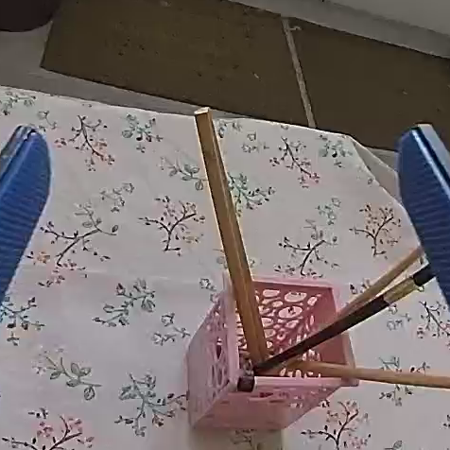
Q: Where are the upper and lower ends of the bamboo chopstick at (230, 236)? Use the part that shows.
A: (201, 108) and (261, 362)
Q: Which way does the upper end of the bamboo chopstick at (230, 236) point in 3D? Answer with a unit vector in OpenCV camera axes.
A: [-0.21, -0.91, -0.37]
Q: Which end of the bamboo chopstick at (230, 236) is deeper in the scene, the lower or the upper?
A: lower
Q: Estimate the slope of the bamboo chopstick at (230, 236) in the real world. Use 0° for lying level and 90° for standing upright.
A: 48 degrees
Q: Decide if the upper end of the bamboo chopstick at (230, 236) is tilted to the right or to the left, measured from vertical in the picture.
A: left
